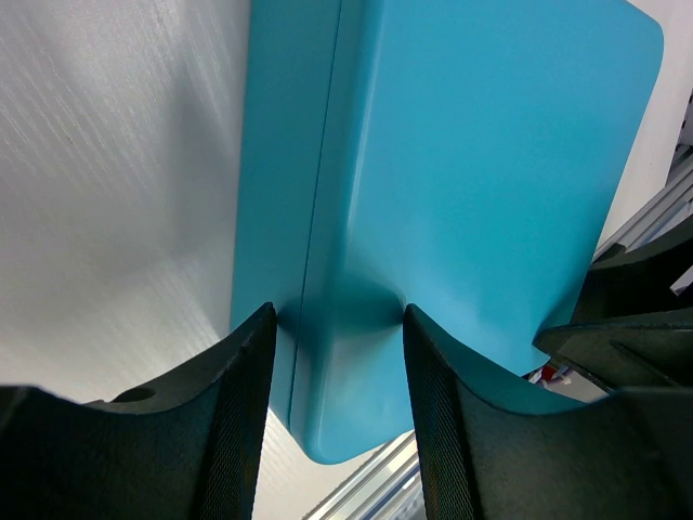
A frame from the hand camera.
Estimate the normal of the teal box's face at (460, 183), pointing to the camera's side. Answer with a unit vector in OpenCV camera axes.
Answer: (0.57, 0.36, -0.74)
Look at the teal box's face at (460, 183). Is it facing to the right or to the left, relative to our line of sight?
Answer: Right
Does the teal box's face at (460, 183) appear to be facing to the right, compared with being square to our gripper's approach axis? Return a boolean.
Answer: True
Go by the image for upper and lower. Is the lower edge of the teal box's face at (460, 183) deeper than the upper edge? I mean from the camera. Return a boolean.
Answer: True
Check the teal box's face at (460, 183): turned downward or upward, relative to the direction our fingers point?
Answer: Up
